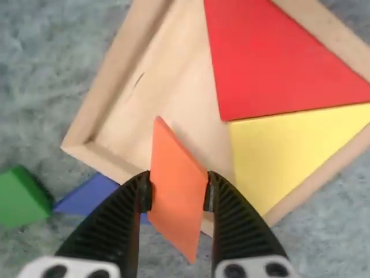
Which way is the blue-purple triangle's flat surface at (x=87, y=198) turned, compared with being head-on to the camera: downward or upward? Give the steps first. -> Normal (right, down, forward): [0.02, 0.54, -0.84]
Result: Downward
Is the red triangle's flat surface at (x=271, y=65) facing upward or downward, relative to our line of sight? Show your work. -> Normal (right, down, forward): [0.00, 0.46, -0.89]
Result: Downward
